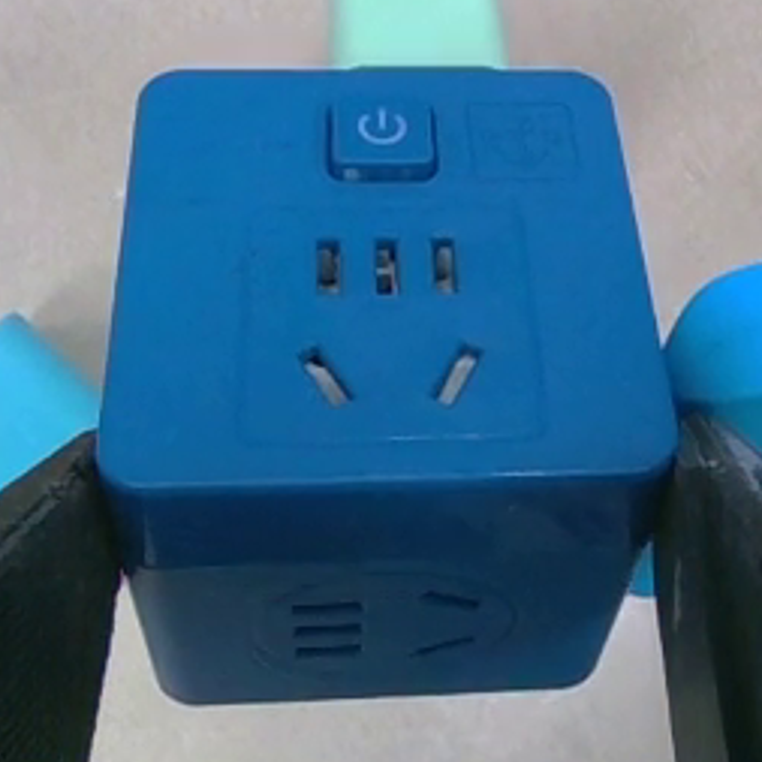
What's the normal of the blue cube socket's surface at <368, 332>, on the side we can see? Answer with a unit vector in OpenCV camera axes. x=0.01, y=-0.54, z=-0.84
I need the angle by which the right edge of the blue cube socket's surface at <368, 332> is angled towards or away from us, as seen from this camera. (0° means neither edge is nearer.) 0°
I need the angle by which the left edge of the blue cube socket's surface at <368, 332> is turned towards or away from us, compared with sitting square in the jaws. 3° towards
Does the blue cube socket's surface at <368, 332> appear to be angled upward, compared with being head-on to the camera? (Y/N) Y
